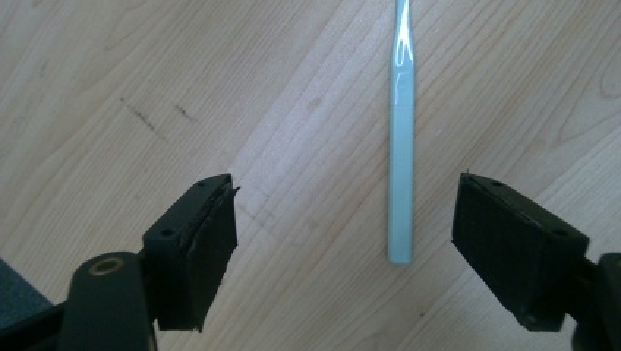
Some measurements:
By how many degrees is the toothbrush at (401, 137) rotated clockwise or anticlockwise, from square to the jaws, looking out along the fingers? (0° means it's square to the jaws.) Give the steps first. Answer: Ends: upper (403, 0); lower (399, 263)
Axis, lower to upper (right, down, forward): (-0.01, -1.00, -0.07)
Fingers: (0.00, -0.30, 0.95)
Result: 0 degrees
